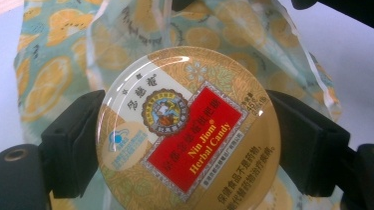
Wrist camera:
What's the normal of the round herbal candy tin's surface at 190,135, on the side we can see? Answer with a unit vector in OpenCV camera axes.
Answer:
x=0.21, y=-0.11, z=-0.97
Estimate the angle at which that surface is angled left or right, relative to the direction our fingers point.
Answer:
6 deg right.
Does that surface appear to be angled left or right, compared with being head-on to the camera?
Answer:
Right.
